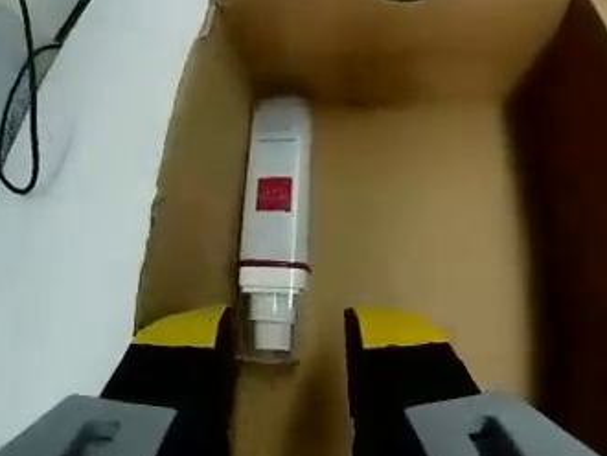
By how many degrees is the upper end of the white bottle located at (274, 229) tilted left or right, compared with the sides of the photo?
Right by 5 degrees
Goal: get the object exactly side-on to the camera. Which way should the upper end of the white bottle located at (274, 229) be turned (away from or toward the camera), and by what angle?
Turn it toward the camera by 12 degrees
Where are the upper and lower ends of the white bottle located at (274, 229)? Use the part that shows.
(286, 97) and (263, 360)
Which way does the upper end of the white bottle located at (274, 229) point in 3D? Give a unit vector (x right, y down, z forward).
[0.06, -0.98, 0.20]
